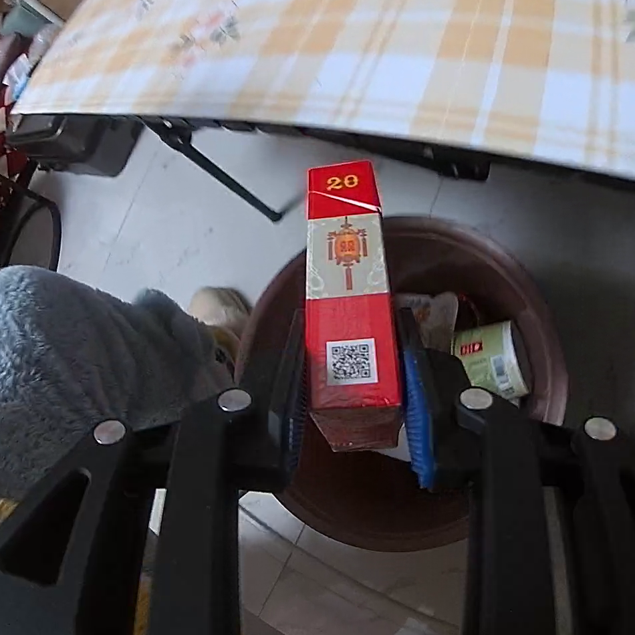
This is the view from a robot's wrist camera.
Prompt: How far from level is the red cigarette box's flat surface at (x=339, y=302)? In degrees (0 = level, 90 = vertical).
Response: 25 degrees

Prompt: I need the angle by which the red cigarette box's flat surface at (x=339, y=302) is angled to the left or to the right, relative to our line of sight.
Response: 7 degrees left

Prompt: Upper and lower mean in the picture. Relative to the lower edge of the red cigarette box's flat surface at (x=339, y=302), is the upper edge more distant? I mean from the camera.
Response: yep

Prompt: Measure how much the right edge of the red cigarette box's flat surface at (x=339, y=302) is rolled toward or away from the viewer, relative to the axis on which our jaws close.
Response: 4 degrees toward

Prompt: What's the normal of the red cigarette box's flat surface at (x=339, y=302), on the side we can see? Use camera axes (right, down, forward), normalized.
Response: x=-0.15, y=-0.45, z=-0.88

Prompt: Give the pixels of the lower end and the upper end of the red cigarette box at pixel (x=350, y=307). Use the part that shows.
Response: (x=362, y=450) and (x=338, y=162)

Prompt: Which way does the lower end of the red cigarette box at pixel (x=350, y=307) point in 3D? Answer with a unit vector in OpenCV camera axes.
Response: x=0.03, y=0.90, z=-0.44

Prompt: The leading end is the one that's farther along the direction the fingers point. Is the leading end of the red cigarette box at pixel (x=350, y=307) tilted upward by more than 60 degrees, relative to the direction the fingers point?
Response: nope

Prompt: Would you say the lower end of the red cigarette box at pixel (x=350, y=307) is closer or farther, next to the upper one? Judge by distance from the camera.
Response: closer

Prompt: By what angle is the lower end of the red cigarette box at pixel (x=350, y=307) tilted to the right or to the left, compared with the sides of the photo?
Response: 5 degrees right

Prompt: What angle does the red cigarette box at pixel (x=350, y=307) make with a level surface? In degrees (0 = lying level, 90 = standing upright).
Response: 14 degrees

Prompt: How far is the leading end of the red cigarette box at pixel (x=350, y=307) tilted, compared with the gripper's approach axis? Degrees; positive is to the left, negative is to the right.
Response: 5

